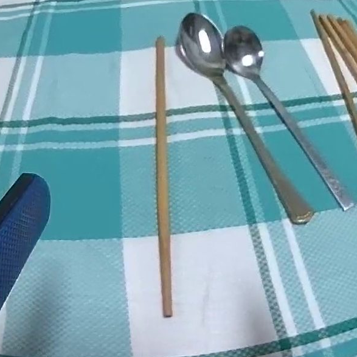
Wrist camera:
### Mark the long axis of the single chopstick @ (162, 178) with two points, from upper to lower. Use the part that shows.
(160, 37) and (168, 317)

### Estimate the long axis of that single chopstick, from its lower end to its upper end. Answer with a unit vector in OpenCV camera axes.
x=-0.04, y=-0.85, z=0.52

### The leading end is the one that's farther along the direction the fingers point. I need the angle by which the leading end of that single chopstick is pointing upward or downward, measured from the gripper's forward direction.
27° upward

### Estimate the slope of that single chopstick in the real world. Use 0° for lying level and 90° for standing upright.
1°

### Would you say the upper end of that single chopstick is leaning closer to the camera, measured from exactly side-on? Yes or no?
no

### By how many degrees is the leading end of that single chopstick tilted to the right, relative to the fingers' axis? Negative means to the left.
-5

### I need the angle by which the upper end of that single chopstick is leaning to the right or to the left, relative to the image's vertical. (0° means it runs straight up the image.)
2° to the left

